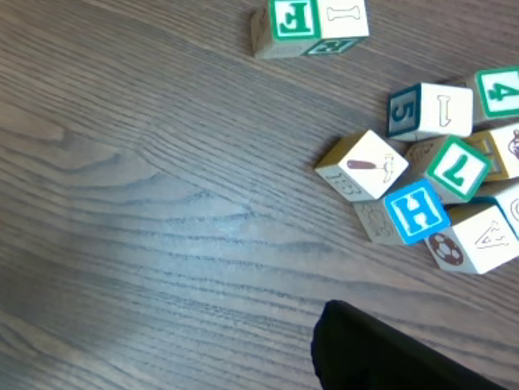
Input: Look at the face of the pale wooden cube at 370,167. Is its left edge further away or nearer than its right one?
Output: Nearer.
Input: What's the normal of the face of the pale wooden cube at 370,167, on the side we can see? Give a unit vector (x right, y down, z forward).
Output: (0.35, -0.06, -0.93)
